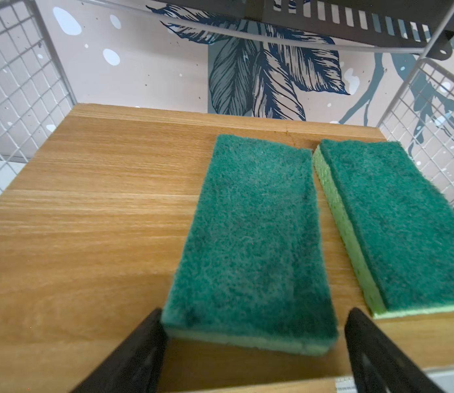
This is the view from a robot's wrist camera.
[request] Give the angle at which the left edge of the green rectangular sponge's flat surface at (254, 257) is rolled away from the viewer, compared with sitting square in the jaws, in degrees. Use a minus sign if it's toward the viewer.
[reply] -7
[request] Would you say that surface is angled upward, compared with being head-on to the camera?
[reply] yes
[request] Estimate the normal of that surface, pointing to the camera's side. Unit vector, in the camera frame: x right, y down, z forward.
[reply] [0.03, -0.63, -0.77]
